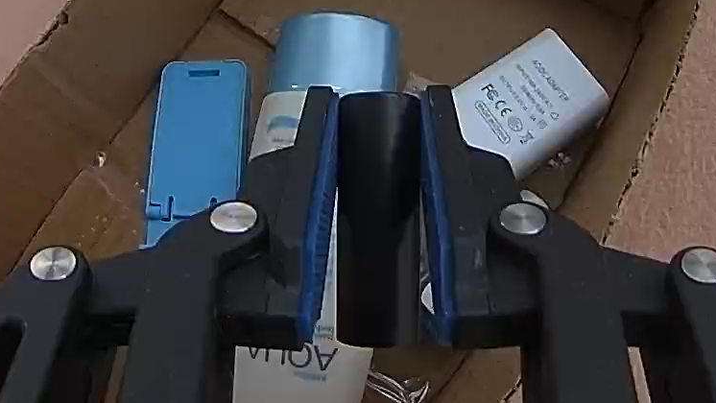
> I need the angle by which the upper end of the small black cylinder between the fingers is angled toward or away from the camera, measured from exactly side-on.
Toward by 7 degrees.
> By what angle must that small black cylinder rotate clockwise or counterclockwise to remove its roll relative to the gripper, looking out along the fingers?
0 degrees.
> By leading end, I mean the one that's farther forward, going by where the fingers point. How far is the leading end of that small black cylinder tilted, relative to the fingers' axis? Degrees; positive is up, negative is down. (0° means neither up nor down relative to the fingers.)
56
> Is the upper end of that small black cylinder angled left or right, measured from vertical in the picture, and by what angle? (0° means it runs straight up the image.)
0 degrees.
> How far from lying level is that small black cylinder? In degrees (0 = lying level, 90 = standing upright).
15 degrees.
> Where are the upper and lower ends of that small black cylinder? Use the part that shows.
[378, 92] and [378, 346]
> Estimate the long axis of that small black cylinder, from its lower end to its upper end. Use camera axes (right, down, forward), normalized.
(0.00, -1.00, -0.09)
